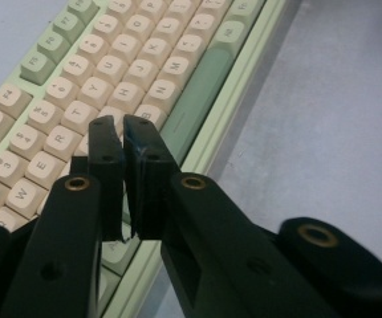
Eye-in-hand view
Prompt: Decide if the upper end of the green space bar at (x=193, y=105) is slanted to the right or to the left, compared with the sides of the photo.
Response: right

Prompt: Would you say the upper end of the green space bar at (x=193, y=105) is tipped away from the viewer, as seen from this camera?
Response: yes

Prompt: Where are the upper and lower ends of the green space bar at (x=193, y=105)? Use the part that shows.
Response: (x=223, y=48) and (x=166, y=156)

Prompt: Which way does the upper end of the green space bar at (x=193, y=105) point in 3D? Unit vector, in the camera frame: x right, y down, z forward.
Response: x=0.39, y=-0.82, z=0.42

